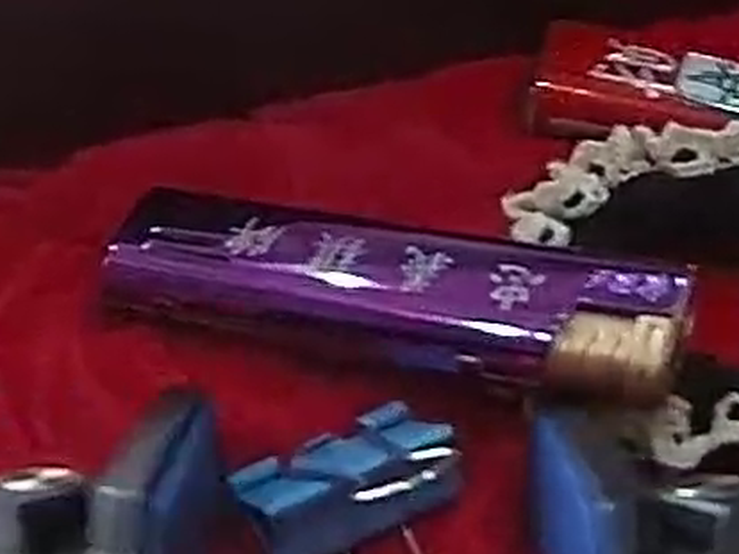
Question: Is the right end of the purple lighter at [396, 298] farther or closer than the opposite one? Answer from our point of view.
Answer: closer

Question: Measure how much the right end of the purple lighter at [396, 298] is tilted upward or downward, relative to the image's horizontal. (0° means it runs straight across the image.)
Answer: downward by 11 degrees

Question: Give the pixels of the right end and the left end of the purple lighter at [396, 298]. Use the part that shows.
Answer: [686, 353] and [106, 237]

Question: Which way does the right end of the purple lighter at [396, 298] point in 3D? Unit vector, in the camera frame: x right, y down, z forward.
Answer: x=0.91, y=0.18, z=-0.37

